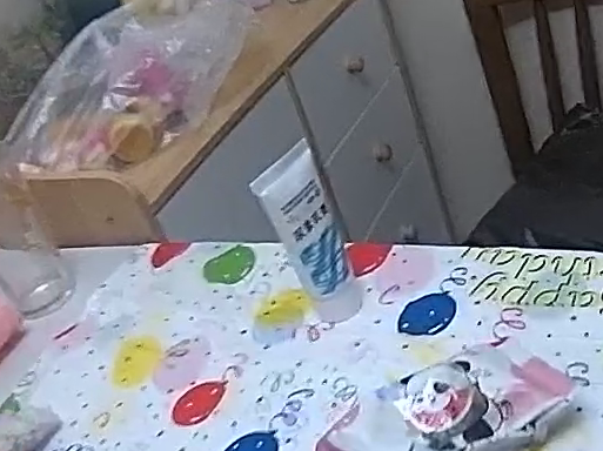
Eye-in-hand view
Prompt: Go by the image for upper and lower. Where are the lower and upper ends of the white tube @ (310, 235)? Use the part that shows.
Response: (346, 318) and (275, 152)

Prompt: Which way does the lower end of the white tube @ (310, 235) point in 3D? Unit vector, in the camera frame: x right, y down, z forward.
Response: (0.36, 0.83, 0.43)

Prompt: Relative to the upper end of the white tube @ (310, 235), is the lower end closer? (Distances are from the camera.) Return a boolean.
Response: False

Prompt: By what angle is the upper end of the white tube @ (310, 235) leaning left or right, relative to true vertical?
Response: 2° left.

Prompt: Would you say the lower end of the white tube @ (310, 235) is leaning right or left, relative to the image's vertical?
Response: Right.

